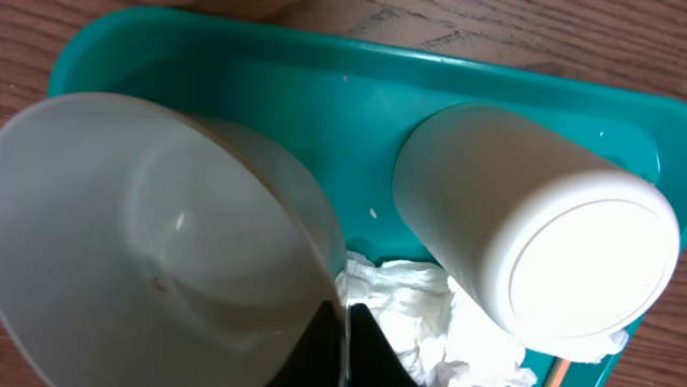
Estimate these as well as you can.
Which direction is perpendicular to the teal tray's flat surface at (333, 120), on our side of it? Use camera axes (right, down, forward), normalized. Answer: (0.05, 0.35, -0.93)
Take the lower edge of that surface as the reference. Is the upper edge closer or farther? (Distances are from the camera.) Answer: closer
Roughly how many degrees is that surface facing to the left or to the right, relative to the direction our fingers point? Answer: to the right by 3 degrees
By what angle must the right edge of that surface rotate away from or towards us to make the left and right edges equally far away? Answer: turn it towards us by 1 degree
